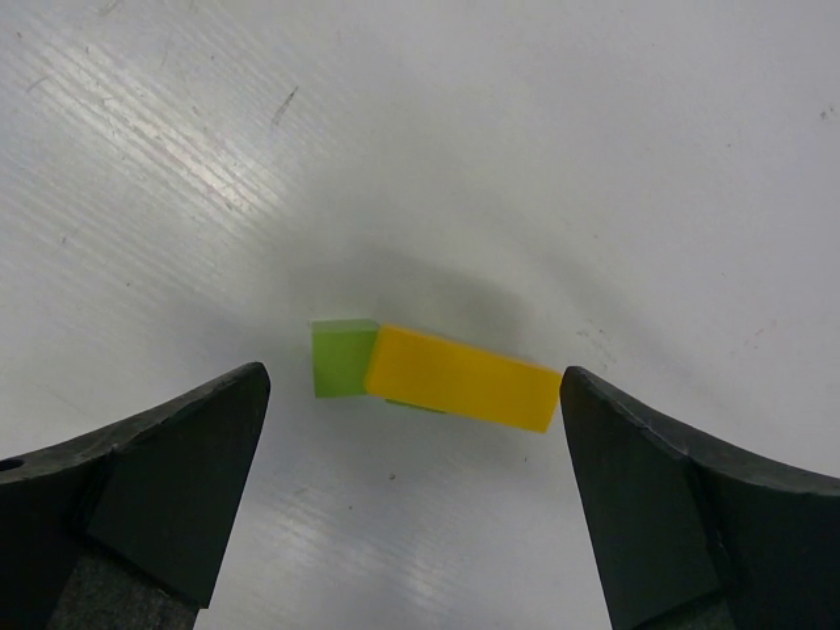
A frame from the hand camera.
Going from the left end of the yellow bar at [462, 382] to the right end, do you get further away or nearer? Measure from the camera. further away
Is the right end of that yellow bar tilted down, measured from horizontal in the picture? yes
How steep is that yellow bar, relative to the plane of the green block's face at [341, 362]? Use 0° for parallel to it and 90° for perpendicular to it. 5 deg
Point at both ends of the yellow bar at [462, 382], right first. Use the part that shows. [556, 406] and [371, 358]
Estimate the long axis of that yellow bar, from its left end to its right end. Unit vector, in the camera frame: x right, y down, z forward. (0.93, 0.27, 0.26)
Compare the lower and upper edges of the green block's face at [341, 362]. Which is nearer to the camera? upper
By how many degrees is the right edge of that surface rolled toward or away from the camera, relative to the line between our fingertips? away by 10 deg
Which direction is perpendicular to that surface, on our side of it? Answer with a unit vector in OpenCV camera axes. (0.15, 0.13, -0.98)
